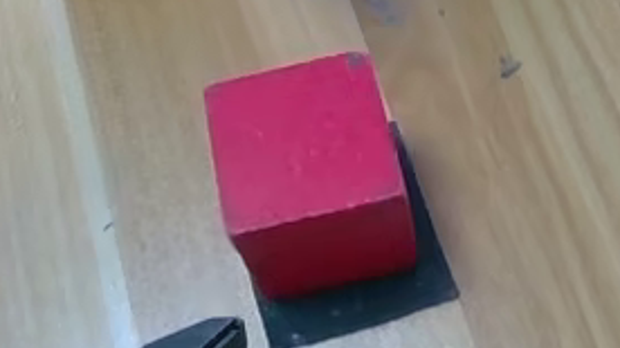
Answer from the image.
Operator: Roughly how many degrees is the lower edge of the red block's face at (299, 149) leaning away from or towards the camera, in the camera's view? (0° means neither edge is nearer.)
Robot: Towards by 31°
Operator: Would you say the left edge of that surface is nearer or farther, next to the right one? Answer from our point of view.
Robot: Farther
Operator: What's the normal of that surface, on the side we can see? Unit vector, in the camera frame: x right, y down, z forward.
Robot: x=-0.18, y=-0.49, z=-0.85
